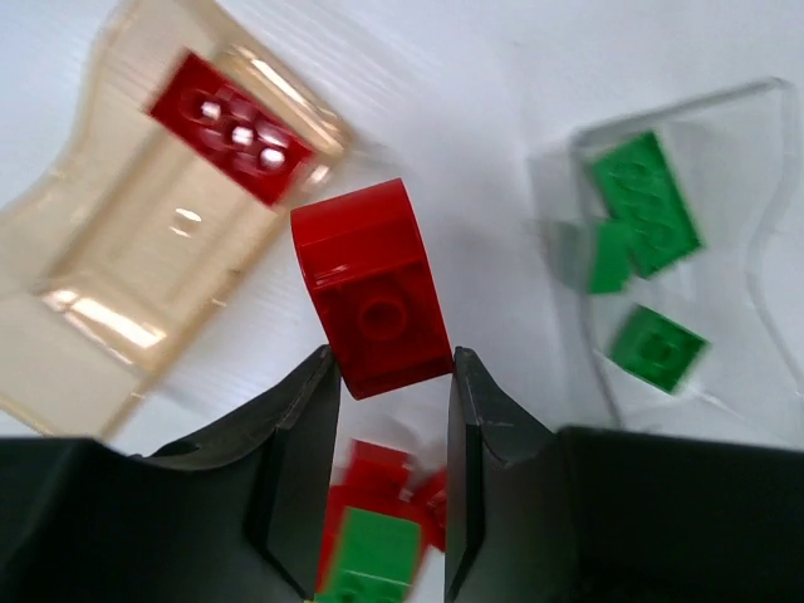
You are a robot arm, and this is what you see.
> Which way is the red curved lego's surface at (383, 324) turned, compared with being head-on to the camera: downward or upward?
Down.
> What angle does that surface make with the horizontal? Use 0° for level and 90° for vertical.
12°.
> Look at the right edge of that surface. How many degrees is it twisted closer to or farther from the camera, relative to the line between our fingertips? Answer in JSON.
{"direction": "farther", "degrees": 6}
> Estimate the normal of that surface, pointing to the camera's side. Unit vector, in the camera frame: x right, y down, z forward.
(0.09, 0.42, -0.90)
